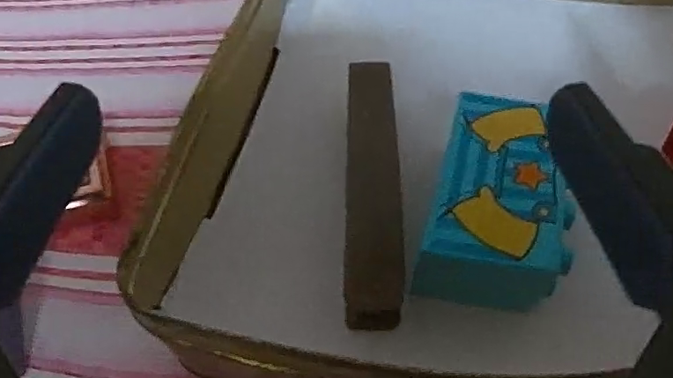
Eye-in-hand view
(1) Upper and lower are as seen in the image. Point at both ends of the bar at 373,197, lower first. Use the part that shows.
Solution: 376,331 and 367,62
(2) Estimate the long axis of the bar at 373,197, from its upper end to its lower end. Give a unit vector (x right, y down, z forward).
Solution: [-0.02, 0.82, -0.57]
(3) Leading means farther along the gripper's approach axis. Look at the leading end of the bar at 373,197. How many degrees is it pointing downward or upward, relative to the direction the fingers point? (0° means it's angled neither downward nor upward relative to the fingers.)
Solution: 13 deg upward
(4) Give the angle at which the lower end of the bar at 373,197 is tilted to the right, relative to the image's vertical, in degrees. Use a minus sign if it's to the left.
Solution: 2
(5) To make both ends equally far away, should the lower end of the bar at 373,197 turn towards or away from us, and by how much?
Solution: Turn it 37 deg away from us
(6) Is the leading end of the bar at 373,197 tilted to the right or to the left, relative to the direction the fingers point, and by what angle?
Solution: 3 deg to the right
